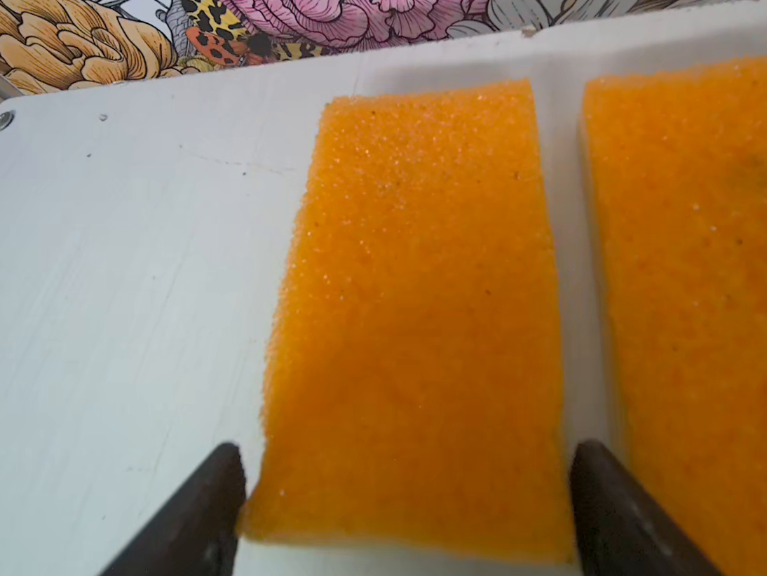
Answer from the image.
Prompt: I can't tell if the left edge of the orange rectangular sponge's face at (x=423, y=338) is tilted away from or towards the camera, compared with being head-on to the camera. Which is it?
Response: Away.

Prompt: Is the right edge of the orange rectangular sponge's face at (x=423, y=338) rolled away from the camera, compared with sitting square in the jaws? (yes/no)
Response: No.

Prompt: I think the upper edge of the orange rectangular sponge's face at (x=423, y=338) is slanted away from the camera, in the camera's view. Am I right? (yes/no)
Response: Yes.

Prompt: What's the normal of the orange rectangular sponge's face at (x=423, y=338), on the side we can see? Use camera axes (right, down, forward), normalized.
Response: [-0.21, -0.40, -0.89]

